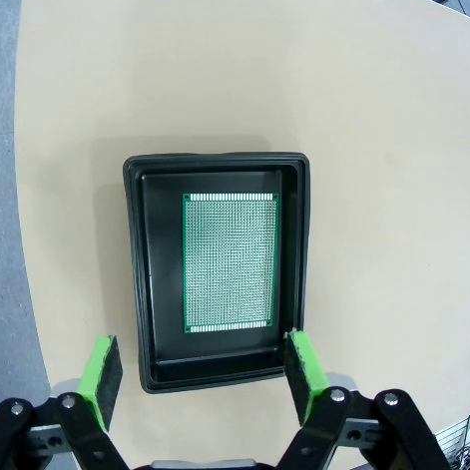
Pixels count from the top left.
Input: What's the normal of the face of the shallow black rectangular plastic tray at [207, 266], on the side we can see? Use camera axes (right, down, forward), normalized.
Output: x=0.24, y=0.20, z=-0.95
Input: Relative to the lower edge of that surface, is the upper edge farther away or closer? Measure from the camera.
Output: closer
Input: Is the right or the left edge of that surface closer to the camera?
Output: left
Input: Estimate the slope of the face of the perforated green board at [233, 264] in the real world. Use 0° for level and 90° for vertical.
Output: 1°
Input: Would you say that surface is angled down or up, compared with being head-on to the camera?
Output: down
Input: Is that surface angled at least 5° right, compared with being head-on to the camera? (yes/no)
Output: yes
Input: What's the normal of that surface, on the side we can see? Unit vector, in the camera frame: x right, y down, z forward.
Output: x=0.24, y=0.20, z=-0.95
